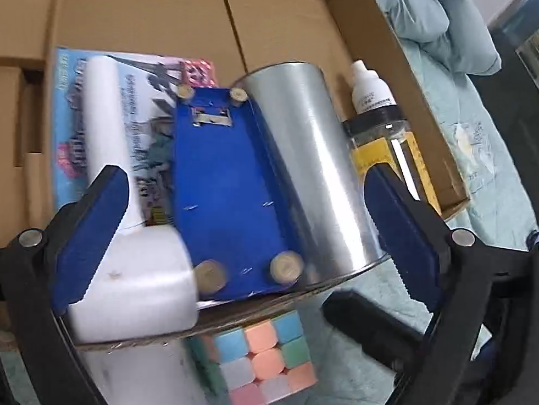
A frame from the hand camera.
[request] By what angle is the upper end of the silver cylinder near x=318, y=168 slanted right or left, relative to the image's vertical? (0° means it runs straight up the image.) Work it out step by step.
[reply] Ends: upper x=285, y=60; lower x=347, y=275
Result: Left by 16 degrees.
